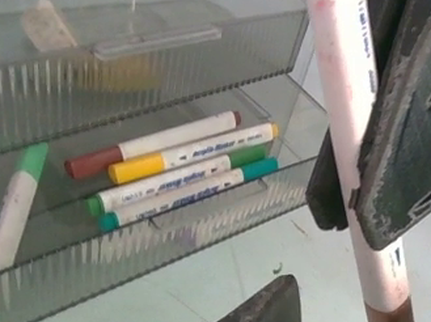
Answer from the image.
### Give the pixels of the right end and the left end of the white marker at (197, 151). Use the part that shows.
(278, 127) and (109, 176)

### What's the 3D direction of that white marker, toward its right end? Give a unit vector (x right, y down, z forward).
(0.83, -0.28, 0.48)

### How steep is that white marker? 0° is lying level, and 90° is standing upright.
1 deg.

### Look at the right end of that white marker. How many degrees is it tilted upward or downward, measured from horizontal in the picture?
16 deg up.

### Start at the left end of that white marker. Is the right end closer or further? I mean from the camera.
Further.

